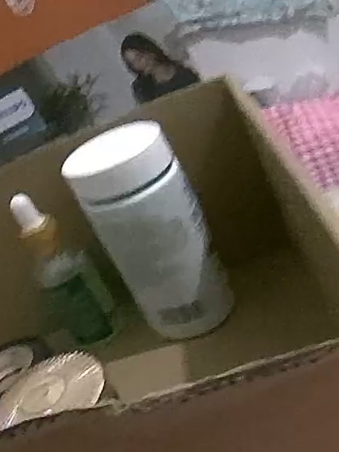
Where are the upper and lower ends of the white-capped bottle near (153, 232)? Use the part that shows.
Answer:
(99, 134) and (203, 333)
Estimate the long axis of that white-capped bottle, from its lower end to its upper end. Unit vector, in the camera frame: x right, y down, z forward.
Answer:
x=-0.39, y=-0.82, z=-0.41
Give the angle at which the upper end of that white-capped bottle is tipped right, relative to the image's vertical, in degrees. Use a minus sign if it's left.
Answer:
-28
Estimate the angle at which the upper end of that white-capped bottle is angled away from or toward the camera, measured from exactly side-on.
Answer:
Toward the camera by 25 degrees.
